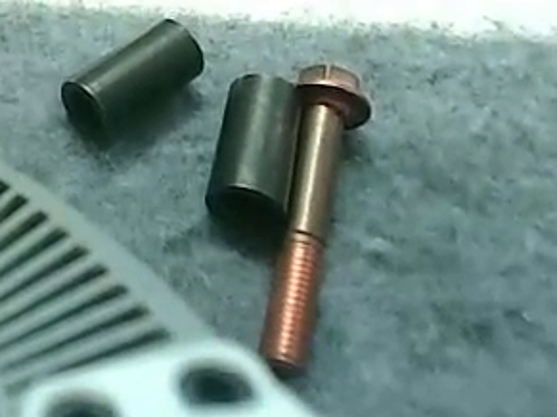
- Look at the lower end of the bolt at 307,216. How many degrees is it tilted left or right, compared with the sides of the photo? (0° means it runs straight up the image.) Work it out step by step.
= Ends: lower 276,374; upper 337,66
Result: 11° left
